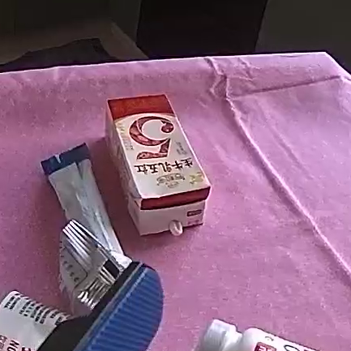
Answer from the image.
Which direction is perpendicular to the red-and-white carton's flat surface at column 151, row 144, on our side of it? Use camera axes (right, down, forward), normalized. (0.12, -0.72, -0.68)
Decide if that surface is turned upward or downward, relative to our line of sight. Up.
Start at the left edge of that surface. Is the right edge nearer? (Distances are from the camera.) No.
